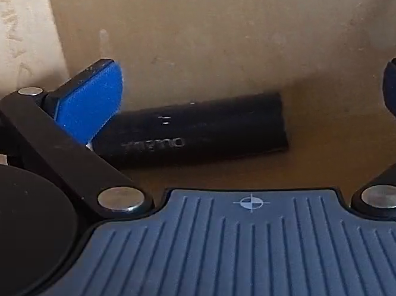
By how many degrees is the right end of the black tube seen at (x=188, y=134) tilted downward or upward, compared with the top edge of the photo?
upward by 9°
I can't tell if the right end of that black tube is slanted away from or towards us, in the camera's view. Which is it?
towards us
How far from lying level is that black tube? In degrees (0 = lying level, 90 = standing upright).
2°
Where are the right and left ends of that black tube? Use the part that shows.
(x=284, y=117) and (x=92, y=147)
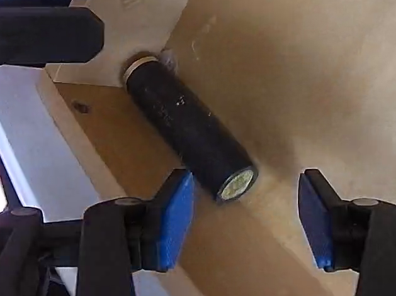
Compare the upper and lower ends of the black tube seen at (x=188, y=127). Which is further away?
the upper end
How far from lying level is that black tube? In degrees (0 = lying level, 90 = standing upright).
2°
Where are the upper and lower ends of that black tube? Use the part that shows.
(x=132, y=61) and (x=246, y=191)
